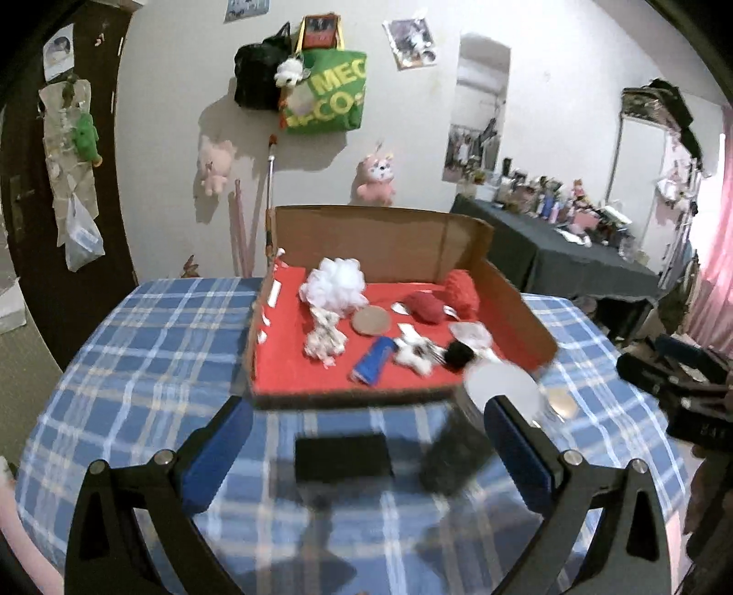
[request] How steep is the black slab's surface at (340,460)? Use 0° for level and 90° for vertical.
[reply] 1°.
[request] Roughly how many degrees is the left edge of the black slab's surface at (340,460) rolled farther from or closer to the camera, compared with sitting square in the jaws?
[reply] 5° closer.
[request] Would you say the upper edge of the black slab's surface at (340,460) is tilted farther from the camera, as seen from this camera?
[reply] Yep.
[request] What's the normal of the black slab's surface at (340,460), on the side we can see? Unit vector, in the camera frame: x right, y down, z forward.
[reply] x=0.10, y=-0.83, z=-0.55
